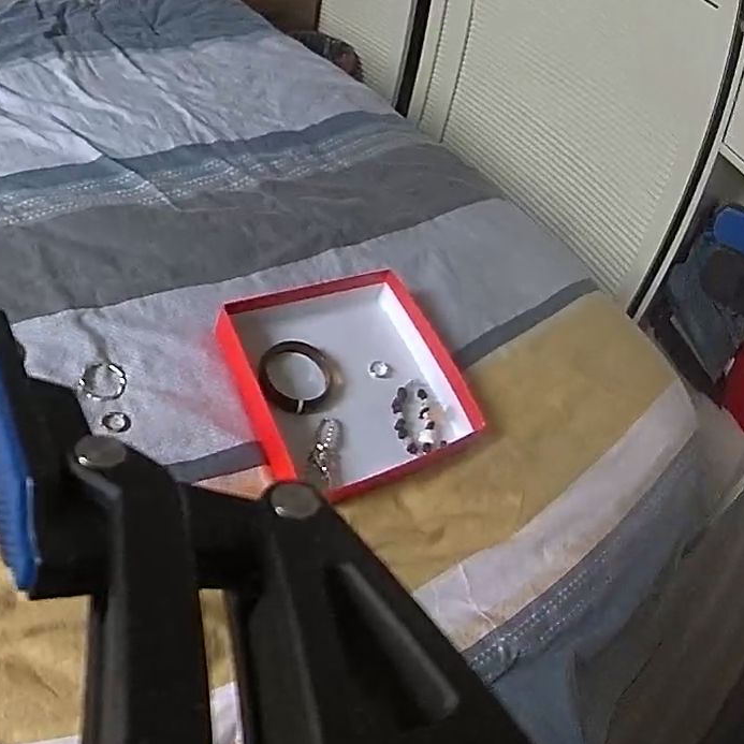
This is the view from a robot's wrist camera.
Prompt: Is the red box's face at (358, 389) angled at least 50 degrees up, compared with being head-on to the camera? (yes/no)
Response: no

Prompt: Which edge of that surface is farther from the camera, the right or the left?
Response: the right edge

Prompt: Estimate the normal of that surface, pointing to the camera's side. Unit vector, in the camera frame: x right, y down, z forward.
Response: [0.38, -0.61, -0.69]

